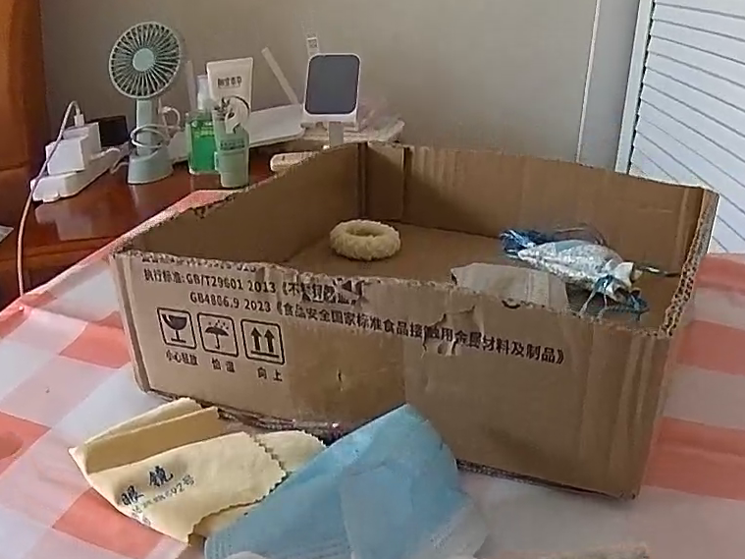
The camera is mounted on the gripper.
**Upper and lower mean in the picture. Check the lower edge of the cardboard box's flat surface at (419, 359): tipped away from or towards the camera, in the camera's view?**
away

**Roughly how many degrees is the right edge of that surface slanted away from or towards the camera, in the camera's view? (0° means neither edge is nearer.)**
25 degrees towards

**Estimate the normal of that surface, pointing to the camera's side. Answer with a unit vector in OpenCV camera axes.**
[-0.44, 0.37, -0.82]

